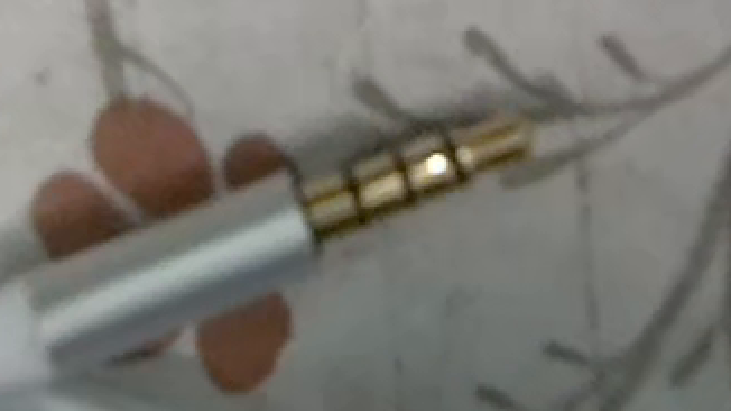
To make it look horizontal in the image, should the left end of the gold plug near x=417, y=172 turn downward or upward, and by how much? turn it up by 22°
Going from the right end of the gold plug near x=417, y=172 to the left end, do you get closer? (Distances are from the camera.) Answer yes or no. no
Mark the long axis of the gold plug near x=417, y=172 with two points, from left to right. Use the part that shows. x=305, y=217 and x=529, y=126
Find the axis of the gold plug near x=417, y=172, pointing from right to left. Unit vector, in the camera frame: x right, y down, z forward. [-0.91, 0.34, 0.22]
